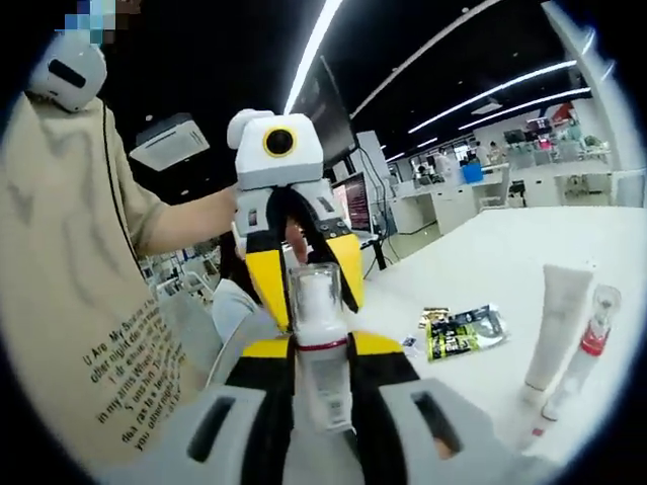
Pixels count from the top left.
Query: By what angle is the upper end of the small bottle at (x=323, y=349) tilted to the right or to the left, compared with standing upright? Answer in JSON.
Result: {"direction": "right", "degrees": 16}
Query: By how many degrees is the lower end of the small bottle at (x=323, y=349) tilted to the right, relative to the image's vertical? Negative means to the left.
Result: 7
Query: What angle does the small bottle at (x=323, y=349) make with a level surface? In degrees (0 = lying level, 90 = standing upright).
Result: 73°.
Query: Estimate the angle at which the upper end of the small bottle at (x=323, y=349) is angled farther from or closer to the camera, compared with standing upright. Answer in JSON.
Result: {"direction": "farther", "degrees": 8}
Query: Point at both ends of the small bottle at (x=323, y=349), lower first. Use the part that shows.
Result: (x=334, y=432) and (x=313, y=264)
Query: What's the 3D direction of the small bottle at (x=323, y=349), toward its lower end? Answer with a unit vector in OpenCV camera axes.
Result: [0.11, 0.99, -0.03]
